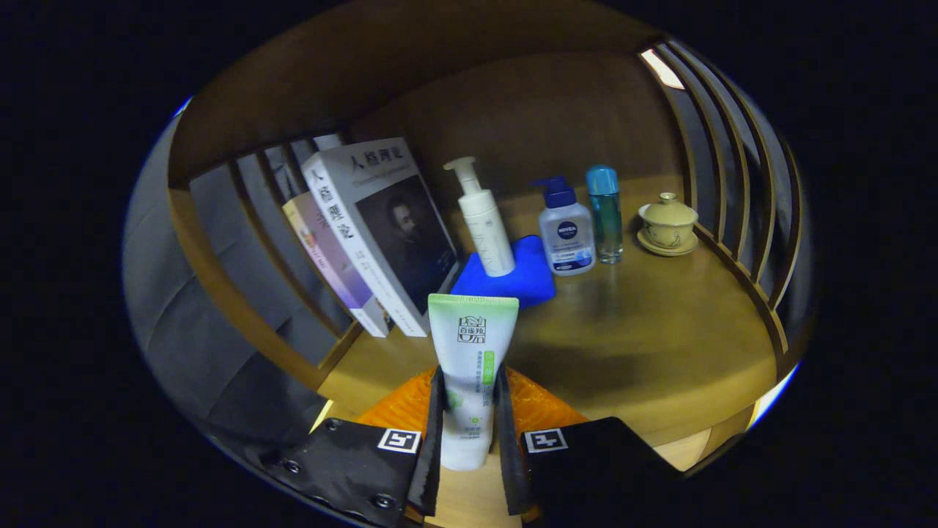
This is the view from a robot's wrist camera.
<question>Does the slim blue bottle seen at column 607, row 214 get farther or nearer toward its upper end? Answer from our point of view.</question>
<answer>Nearer</answer>
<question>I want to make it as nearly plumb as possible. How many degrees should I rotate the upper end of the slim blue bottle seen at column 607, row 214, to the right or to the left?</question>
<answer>Turn it 1 degree to the left</answer>
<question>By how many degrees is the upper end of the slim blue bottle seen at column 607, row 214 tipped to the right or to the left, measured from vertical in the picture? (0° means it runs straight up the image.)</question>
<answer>6 degrees to the left</answer>
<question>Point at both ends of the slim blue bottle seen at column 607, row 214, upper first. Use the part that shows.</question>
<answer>column 599, row 165 and column 609, row 265</answer>
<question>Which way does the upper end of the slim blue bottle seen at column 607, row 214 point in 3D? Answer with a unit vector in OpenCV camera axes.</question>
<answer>(-0.32, -0.82, -0.47)</answer>
